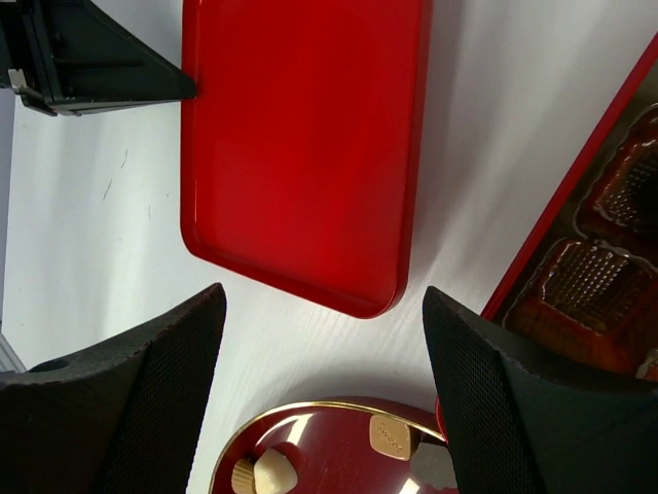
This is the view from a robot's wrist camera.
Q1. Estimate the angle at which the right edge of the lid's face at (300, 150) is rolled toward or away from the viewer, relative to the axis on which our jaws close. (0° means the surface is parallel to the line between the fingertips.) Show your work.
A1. Normal (right, down, forward): (-0.56, 0.15, -0.81)
Line between the fingertips: (1.00, 0.01, 0.00)
Result: toward the viewer by 34 deg

